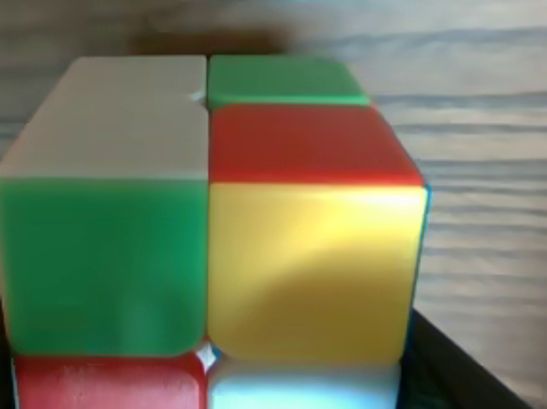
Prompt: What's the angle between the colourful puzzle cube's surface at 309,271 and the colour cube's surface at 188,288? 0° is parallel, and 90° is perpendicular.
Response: 1°

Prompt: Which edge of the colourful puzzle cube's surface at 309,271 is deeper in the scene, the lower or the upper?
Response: The lower edge

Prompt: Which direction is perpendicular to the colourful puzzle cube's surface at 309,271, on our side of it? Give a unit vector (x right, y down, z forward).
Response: x=0.07, y=0.47, z=-0.88

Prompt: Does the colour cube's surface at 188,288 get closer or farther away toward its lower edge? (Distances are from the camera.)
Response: Farther away

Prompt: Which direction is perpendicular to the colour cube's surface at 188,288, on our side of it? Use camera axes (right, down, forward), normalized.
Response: x=0.08, y=0.48, z=-0.87

